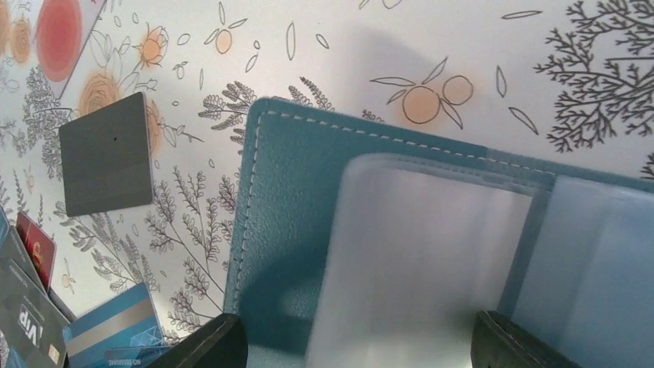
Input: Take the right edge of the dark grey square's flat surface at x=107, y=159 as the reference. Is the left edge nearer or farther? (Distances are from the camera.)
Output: farther
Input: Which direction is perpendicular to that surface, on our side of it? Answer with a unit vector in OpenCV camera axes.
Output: (-0.54, -0.01, -0.84)
